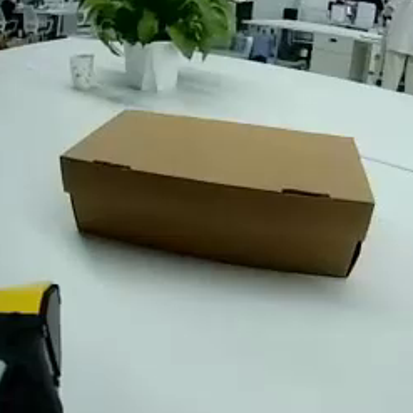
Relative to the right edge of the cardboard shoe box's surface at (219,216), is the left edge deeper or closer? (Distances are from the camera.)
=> Deeper.
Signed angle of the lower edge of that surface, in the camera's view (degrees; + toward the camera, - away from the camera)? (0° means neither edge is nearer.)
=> -37
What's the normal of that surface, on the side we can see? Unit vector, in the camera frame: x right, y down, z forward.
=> [-0.24, 0.57, -0.79]
